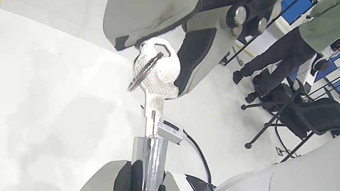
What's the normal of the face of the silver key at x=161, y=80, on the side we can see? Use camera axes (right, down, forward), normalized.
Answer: (0.52, 0.02, -0.85)
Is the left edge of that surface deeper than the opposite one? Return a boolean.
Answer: False
